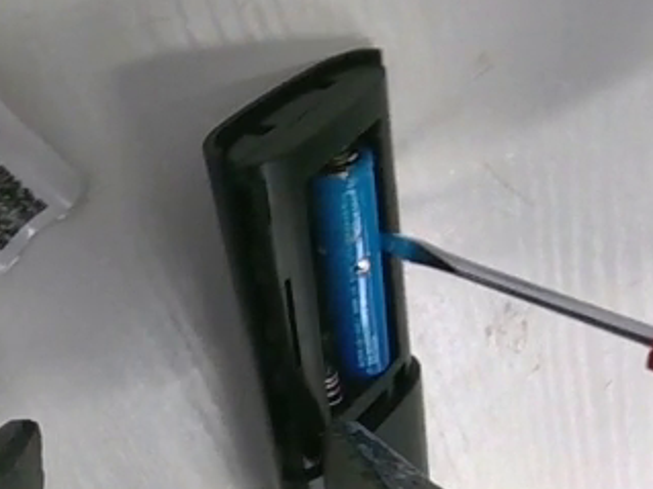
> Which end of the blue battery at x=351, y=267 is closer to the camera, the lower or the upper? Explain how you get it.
Ends: upper x=336, y=152; lower x=365, y=381
Axis, lower to upper (right, down, forward): [-0.13, -0.86, -0.49]
Result: Upper.
